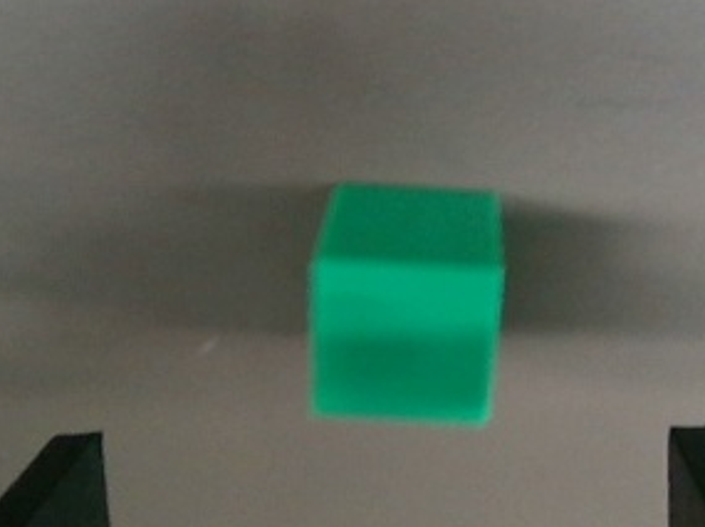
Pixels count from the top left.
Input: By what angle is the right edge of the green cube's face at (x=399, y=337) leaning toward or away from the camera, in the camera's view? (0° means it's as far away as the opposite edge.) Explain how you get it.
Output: Normal (right, down, forward): (-0.11, 0.43, -0.90)
Result: 4 degrees toward the camera.
